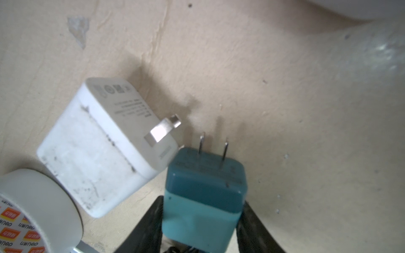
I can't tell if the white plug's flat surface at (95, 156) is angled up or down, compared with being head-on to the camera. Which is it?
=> Down
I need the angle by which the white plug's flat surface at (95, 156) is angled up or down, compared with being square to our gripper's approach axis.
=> Up by 12°
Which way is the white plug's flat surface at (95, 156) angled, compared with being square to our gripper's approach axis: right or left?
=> Left
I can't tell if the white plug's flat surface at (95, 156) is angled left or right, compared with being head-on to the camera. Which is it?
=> Left
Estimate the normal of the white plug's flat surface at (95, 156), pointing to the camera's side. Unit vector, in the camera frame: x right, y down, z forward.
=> x=-0.18, y=0.27, z=-0.95
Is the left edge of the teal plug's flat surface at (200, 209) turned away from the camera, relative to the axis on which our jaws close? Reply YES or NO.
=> YES
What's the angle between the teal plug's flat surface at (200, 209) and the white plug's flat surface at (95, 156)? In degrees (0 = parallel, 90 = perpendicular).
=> 4°
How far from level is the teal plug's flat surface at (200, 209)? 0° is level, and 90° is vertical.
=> 4°
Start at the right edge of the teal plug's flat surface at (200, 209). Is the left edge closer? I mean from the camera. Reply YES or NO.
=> NO
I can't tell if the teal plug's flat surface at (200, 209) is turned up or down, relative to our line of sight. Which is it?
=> Down
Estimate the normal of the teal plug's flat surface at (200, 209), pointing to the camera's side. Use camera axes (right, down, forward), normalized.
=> x=-0.12, y=0.25, z=-0.96
